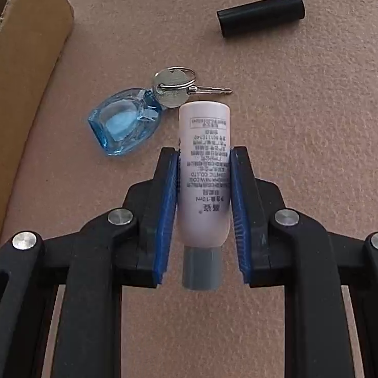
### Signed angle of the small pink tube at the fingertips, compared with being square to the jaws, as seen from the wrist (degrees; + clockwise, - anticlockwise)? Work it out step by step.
Ends: upper [203, 101]; lower [205, 290]
Axis, lower to upper (right, down, forward): [-0.01, -0.99, -0.14]
Fingers: [0.04, -0.58, 0.81]
Result: -1

